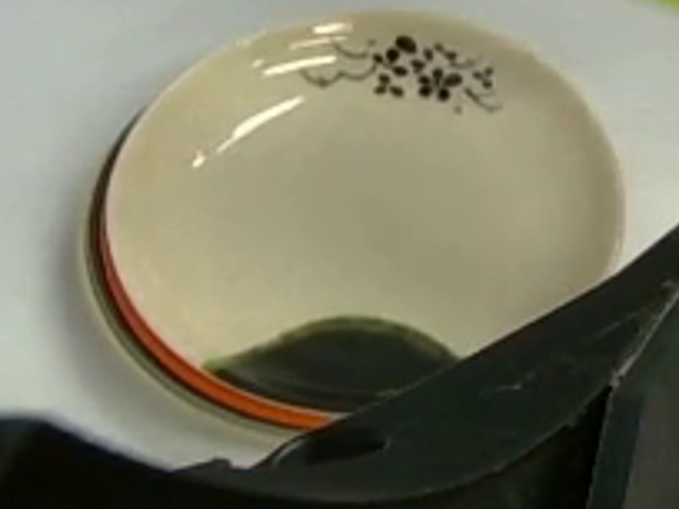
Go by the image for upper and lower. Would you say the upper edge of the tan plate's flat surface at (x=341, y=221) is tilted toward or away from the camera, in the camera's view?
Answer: Away
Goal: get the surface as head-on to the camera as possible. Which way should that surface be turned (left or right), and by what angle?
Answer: Turn it left by 4 degrees
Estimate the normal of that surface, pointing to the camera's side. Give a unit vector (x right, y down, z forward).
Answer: x=0.06, y=-0.49, z=-0.87
